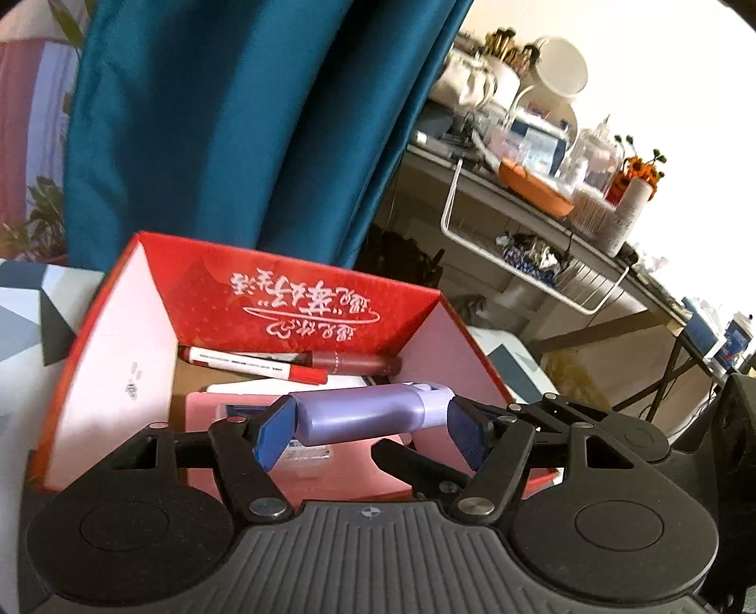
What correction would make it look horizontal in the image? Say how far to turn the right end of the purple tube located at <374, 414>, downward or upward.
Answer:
Turn it 8° down.
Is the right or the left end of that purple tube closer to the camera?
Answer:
Left.
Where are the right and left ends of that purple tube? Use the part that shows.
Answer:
<454, 401> and <293, 423>
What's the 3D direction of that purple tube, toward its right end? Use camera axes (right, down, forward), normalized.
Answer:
x=0.85, y=0.04, z=0.53
